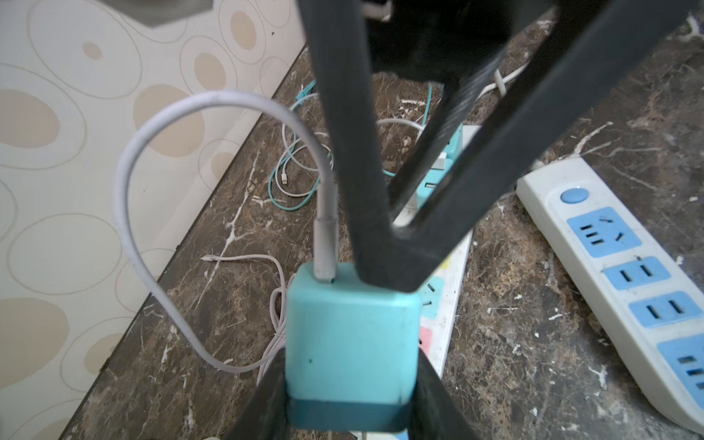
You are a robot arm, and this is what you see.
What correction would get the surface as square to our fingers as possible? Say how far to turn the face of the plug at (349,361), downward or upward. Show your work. Normal (right, down, forward): [-0.02, 0.16, -0.99]
Fingers: [-0.02, -0.45, 0.89]
Result: Turn it down by 17 degrees
